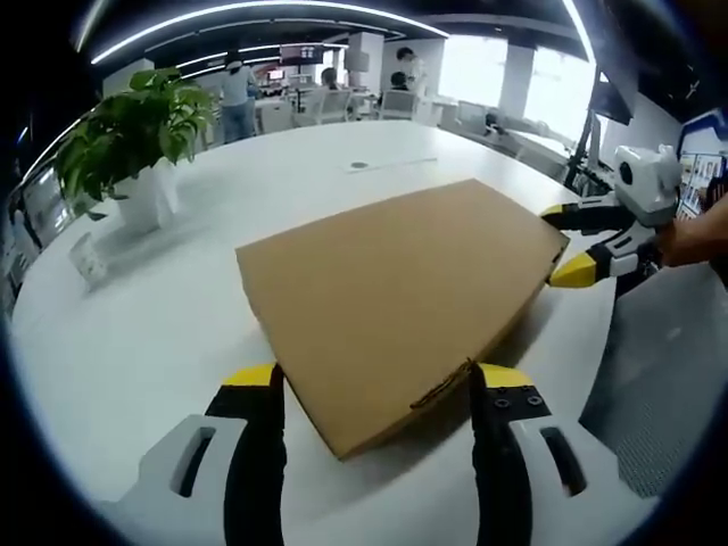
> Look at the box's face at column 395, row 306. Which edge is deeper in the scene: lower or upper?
Upper
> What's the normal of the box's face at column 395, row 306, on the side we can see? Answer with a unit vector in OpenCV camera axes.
[0.04, -0.70, -0.72]
